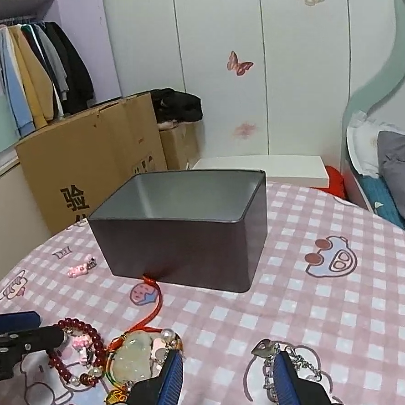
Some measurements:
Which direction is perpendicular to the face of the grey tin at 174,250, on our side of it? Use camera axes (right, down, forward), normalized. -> [-0.34, 0.48, -0.81]
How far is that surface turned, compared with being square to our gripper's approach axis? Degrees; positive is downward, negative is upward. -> 32
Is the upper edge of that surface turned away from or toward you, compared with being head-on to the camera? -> Toward.
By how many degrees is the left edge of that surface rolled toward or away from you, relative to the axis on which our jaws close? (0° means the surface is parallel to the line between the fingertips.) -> 16° away.
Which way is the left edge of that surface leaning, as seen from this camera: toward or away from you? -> Away.
